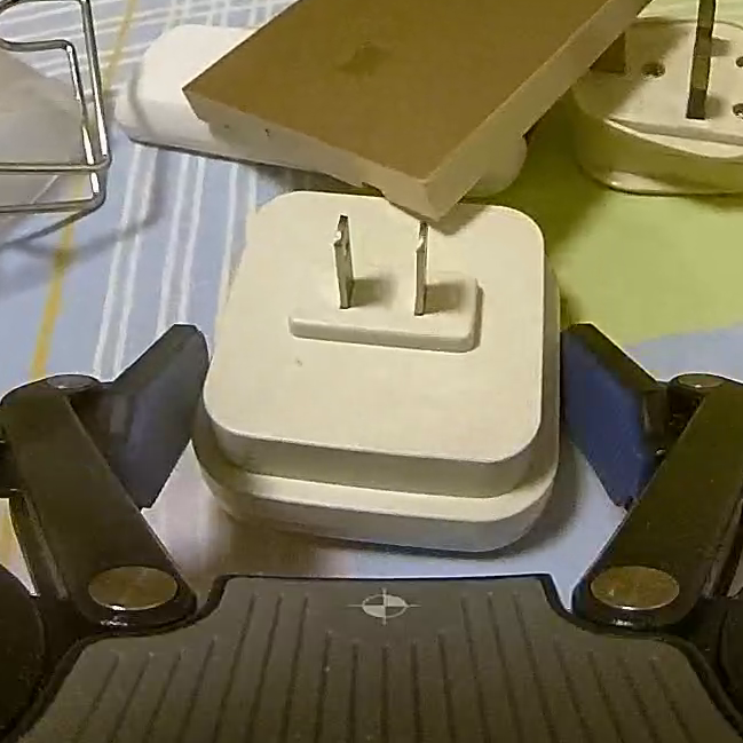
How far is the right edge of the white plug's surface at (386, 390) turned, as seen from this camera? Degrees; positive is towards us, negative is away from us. 4
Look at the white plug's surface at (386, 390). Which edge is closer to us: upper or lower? The lower edge
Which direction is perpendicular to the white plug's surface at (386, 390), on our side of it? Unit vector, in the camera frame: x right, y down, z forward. (-0.08, -0.45, -0.89)
